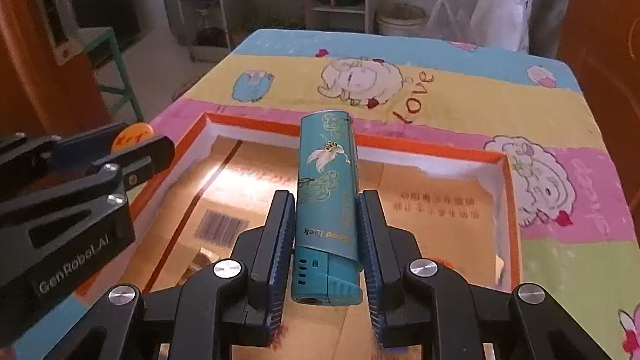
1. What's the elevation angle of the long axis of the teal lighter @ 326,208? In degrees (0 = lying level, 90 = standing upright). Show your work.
Ends: lower 326,305; upper 327,110
Axis, upper to lower (right, down, forward): (-0.02, 0.84, -0.54)
Up: (-0.05, -0.67, -0.74)
Result: 10°
